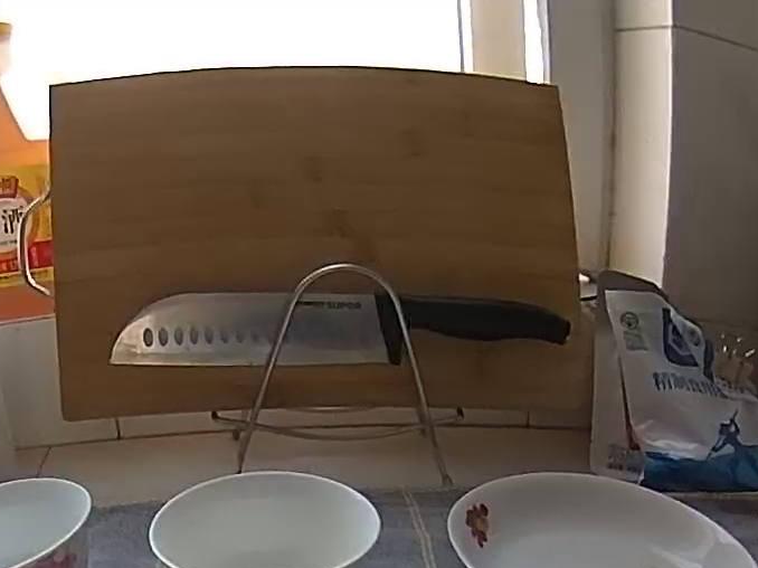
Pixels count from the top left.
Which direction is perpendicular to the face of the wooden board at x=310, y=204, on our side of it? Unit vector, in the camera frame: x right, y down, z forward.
(0.15, -0.20, -0.97)

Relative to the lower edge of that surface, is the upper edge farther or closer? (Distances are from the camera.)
farther

